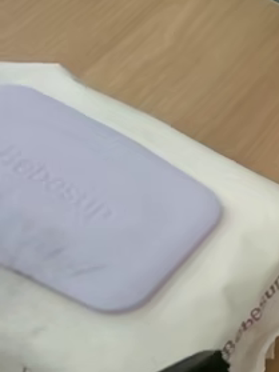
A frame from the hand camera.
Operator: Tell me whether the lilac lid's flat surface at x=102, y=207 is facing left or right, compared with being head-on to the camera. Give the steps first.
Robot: Normal (right, down, forward): [-0.07, -0.59, -0.80]
Result: left
